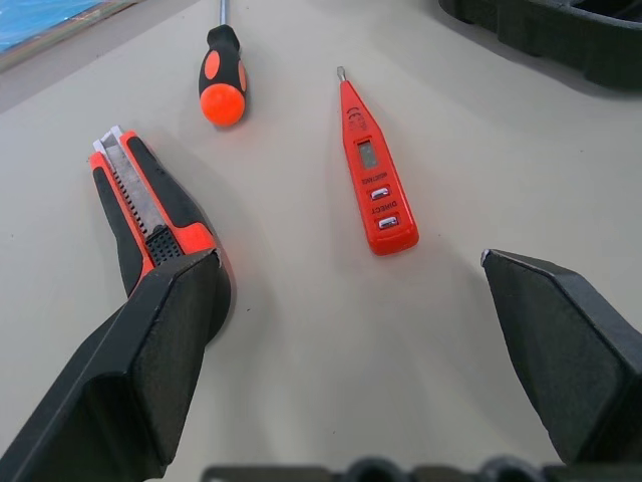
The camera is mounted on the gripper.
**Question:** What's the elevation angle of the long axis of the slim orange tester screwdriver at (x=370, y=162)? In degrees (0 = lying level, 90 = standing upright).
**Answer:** 1°

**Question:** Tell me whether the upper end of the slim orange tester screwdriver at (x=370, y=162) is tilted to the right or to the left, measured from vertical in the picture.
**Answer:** to the left

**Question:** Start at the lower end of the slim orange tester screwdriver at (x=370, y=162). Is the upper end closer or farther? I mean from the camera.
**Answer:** farther

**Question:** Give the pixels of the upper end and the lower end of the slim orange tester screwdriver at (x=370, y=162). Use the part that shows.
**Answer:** (x=342, y=66) and (x=396, y=252)

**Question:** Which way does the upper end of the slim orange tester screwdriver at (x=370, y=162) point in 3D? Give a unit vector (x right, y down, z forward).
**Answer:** x=-0.13, y=-0.81, z=0.58

